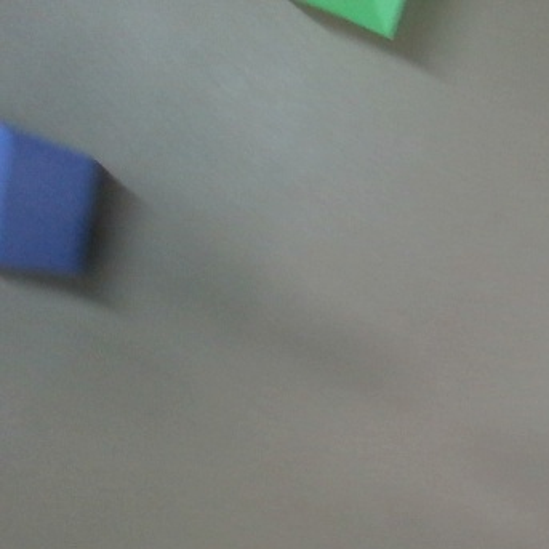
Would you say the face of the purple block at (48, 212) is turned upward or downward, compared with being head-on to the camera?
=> down
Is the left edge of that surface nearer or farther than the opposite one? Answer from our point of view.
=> nearer
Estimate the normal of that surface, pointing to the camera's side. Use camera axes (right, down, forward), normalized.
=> (0.93, 0.21, -0.30)
